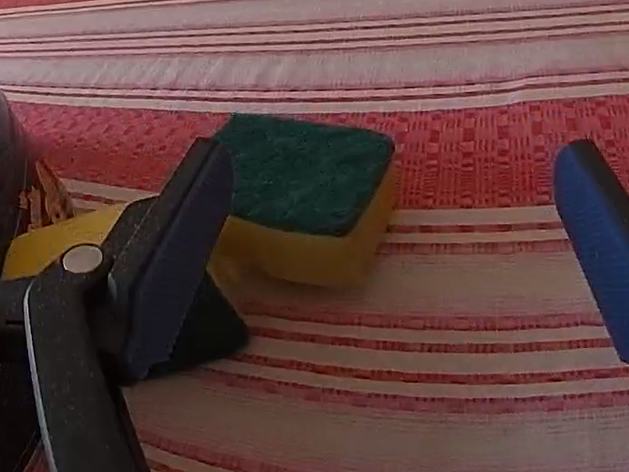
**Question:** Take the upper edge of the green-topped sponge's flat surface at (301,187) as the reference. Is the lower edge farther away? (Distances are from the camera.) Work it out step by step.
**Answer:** Normal (right, down, forward): x=-0.22, y=-0.58, z=-0.79
Result: No

